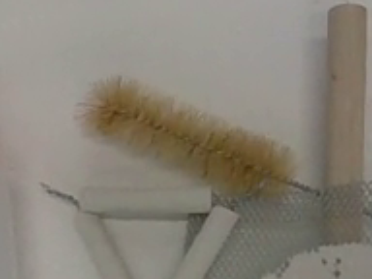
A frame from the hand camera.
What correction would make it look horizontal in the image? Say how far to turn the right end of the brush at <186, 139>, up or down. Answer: Turn it 25 degrees up.
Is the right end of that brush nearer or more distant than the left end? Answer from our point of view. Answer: Nearer.
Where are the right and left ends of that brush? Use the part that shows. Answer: <288, 186> and <88, 95>
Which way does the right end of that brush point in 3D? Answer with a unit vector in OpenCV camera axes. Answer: x=0.87, y=0.41, z=-0.28
